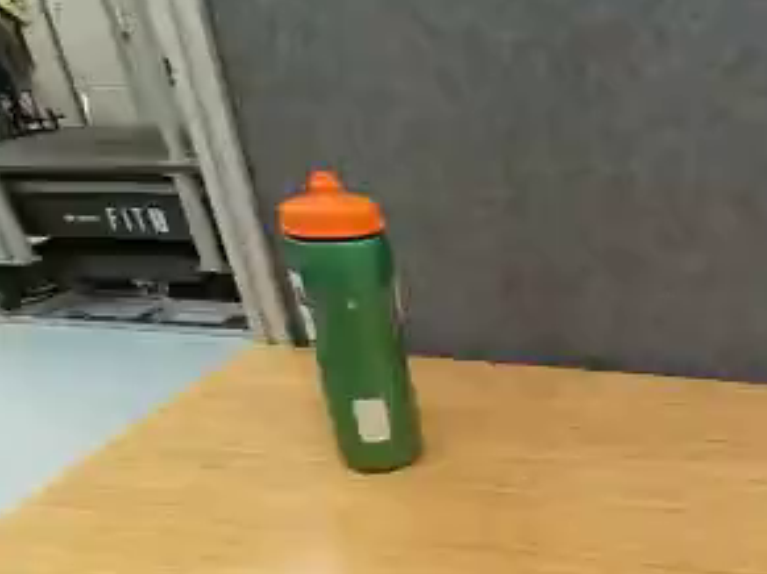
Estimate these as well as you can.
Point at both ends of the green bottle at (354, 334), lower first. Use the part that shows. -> (384, 471) and (319, 172)
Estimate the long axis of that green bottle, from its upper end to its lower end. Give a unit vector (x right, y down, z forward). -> [0.12, 0.97, 0.23]
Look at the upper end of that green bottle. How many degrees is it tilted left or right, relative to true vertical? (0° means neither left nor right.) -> 0°
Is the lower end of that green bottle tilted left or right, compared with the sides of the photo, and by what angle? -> right by 12°
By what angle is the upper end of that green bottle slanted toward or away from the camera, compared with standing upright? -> away from the camera by 3°
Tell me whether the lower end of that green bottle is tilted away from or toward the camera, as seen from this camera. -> away from the camera
